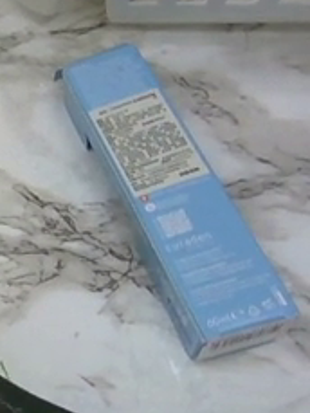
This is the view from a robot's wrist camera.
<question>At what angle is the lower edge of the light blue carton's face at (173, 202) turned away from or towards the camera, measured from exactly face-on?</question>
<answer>29 degrees towards.</answer>
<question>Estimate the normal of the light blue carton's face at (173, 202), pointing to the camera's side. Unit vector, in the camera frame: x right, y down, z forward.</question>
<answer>[0.07, -0.48, -0.88]</answer>
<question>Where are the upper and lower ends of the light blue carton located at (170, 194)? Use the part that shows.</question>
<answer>(92, 53) and (252, 346)</answer>
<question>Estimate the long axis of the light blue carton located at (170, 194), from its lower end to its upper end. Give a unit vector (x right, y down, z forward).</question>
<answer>[-0.39, -0.82, 0.41]</answer>
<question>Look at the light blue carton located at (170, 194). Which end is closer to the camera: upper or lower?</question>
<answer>Lower.</answer>
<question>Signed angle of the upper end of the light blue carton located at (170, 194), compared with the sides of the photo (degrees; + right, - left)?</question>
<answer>-29</answer>
